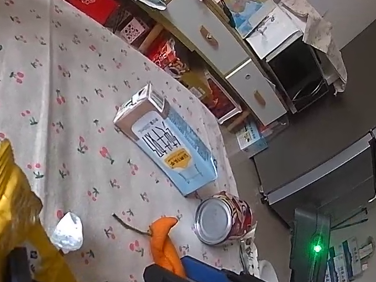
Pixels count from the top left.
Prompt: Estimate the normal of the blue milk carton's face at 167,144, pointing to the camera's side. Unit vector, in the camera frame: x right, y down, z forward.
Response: [0.00, 0.55, -0.84]

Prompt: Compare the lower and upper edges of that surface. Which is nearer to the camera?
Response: the upper edge

